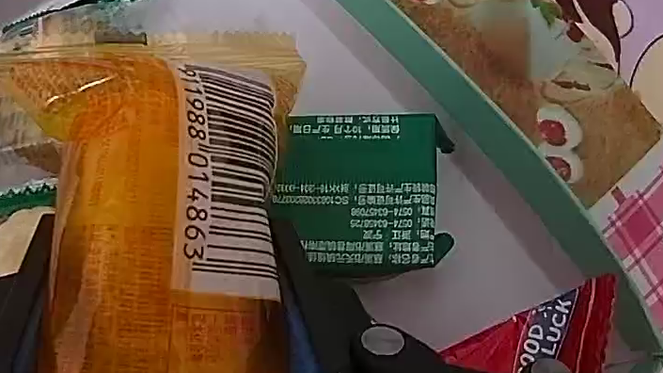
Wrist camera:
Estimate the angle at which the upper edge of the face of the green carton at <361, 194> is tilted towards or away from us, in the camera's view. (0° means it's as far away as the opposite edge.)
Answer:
18 degrees away
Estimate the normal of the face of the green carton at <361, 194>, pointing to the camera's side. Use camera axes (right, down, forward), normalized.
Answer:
x=-0.02, y=-0.31, z=-0.95
